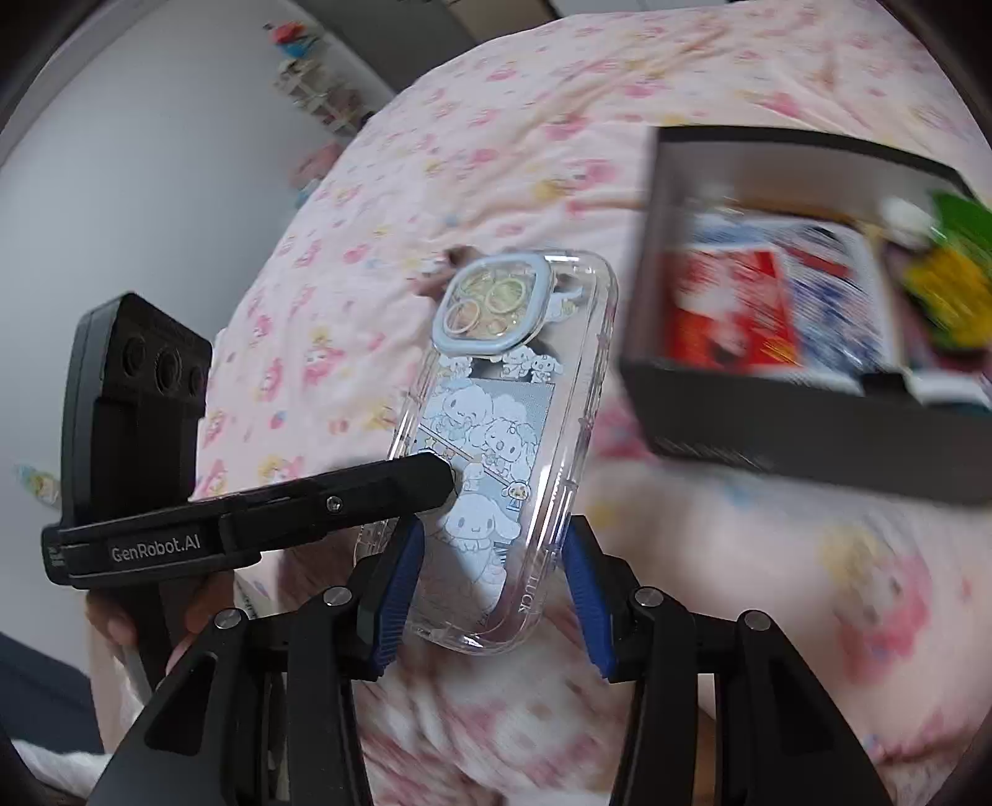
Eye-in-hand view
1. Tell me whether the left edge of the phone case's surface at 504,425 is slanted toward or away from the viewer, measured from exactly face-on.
Away from the viewer.
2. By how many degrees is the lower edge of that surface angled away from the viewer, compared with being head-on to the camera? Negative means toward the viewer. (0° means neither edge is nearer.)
-18
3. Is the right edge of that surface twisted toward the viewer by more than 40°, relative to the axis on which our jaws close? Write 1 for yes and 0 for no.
0
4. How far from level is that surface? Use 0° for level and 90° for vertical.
11°.
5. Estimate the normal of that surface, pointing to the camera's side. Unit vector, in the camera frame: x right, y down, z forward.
[-0.37, -0.34, -0.86]
